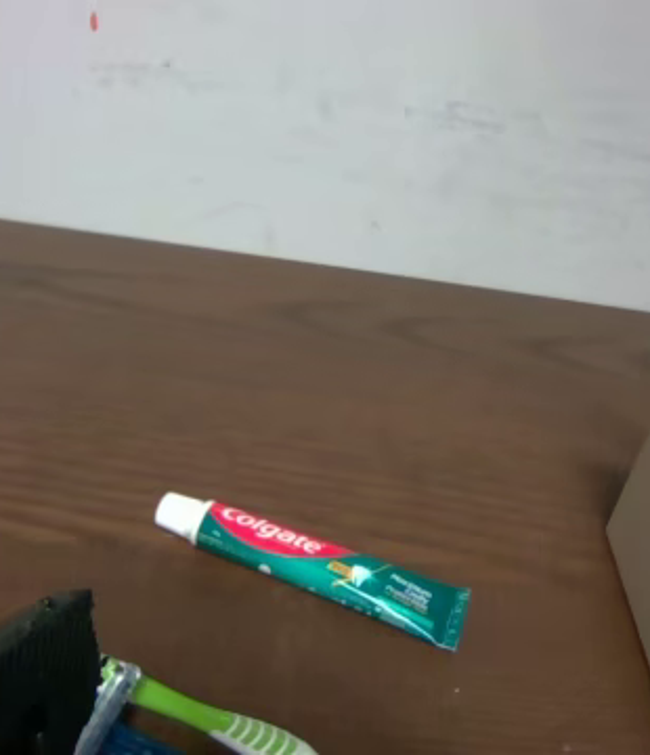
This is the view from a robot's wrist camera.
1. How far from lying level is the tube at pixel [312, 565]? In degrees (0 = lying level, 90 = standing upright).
3 deg
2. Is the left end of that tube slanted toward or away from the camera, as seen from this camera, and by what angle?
Away by 9 deg
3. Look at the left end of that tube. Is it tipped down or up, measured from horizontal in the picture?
Up
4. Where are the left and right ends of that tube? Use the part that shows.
[157, 507] and [464, 622]
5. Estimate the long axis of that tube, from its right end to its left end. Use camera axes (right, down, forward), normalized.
x=-0.92, y=-0.32, z=0.22
